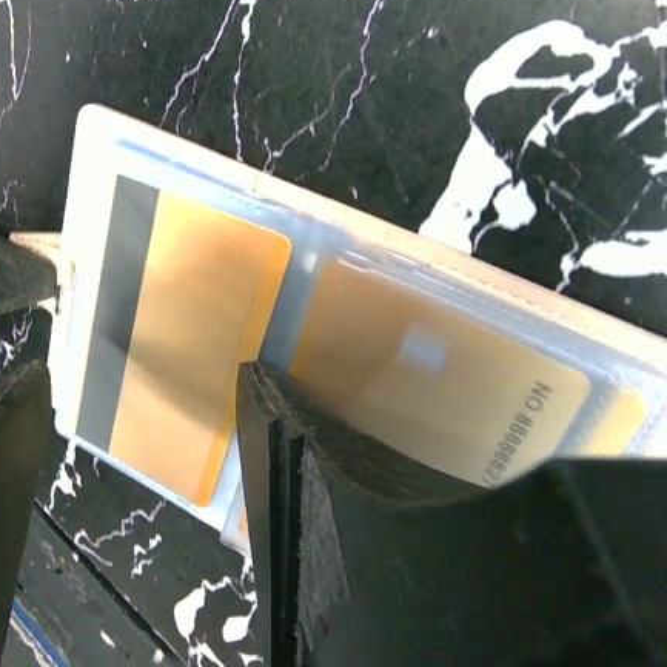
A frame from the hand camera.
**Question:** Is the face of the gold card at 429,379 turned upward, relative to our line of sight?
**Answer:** No

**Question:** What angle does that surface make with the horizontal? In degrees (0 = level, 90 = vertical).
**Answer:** 4 deg

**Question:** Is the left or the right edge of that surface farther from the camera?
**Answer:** Left

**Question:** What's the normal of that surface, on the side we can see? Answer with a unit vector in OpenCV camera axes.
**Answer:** [-0.36, 0.25, -0.90]

